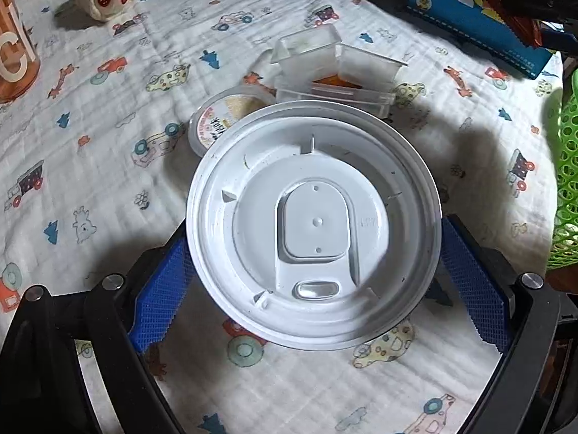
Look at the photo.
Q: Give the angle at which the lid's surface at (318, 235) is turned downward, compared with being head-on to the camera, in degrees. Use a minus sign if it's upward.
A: -11
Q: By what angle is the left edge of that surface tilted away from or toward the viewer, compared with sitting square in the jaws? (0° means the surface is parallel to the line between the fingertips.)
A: 4 deg toward
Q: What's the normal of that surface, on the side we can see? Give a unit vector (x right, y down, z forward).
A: x=-0.01, y=-0.24, z=-0.97
